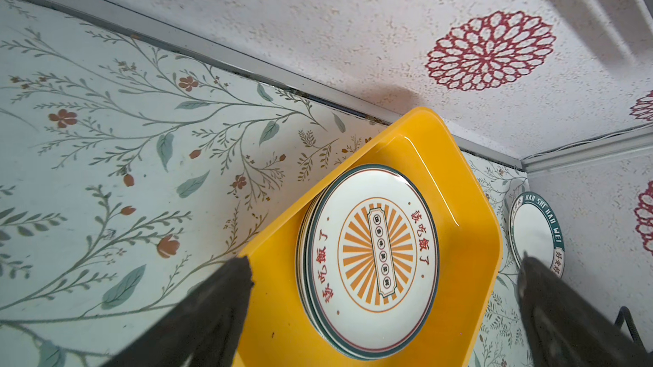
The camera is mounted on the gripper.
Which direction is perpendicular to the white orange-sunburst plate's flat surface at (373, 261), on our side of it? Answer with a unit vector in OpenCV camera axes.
(0.44, -0.18, -0.88)

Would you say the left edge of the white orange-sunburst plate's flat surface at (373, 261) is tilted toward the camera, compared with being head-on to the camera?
yes

